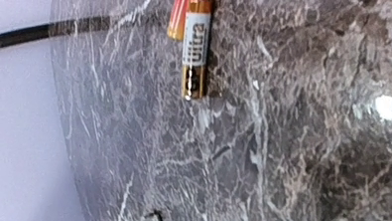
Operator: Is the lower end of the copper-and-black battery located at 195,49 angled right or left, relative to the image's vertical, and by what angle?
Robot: Left by 5°
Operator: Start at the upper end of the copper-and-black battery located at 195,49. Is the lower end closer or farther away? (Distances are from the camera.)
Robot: Farther away
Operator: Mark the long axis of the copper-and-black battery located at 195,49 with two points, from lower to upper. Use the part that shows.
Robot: 192,98 and 200,0
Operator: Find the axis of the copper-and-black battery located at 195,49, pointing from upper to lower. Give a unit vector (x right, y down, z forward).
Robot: (-0.02, 0.95, 0.32)
